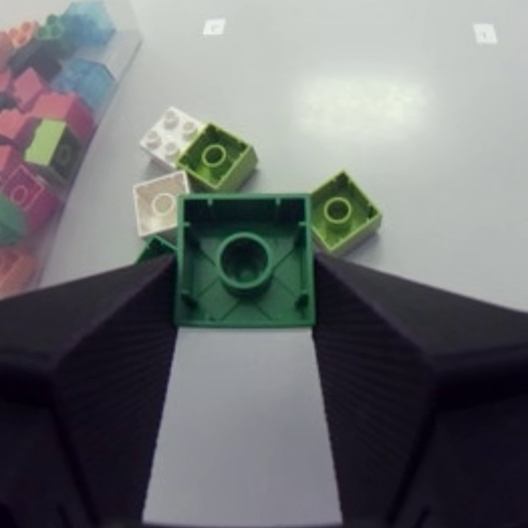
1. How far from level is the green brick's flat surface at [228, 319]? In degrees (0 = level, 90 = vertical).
13 deg
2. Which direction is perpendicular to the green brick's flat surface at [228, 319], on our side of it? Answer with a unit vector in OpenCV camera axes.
x=0.04, y=-0.22, z=-0.97
